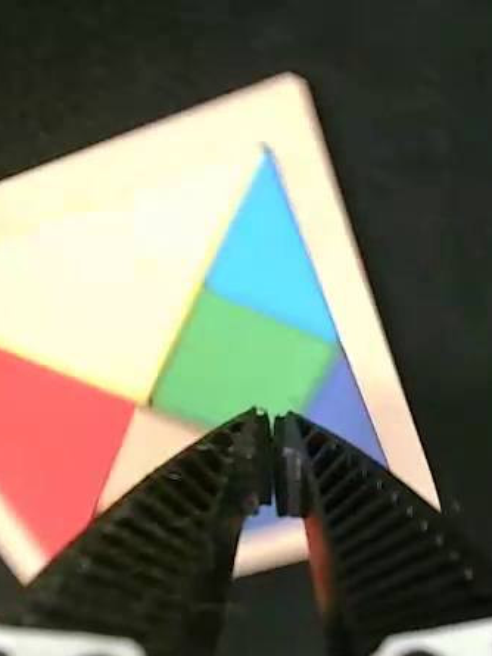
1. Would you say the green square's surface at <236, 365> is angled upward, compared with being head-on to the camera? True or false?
false
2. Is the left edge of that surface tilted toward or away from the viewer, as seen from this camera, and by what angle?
away by 5°
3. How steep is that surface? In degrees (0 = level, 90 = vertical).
1°
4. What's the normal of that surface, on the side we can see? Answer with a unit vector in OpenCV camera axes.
[-0.06, 0.40, -0.91]
